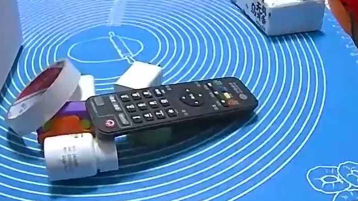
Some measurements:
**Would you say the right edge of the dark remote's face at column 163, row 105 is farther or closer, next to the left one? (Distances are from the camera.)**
farther

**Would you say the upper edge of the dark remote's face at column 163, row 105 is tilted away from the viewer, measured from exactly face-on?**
yes

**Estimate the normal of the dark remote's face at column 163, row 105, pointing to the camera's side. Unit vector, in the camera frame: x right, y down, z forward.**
x=0.22, y=-0.75, z=-0.63

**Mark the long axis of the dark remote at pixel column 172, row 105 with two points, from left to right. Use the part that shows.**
column 88, row 118 and column 255, row 92

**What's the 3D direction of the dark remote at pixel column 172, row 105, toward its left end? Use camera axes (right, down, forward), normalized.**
x=-0.87, y=0.13, z=-0.47

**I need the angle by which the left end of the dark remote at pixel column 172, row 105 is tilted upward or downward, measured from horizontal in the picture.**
9 degrees down

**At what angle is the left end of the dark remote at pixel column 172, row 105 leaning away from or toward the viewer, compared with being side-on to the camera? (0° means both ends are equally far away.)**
28 degrees toward

